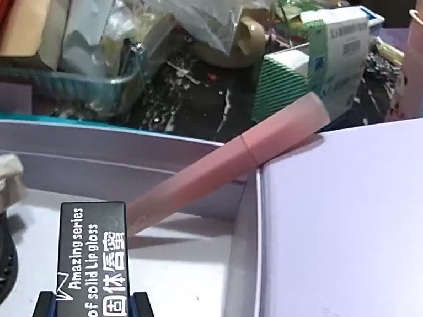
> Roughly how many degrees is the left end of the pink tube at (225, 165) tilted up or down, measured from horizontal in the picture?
down by 30°
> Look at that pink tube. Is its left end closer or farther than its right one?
farther
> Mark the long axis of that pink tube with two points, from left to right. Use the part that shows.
(122, 223) and (325, 106)
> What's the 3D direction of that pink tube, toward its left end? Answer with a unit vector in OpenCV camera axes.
[-0.85, 0.50, 0.16]
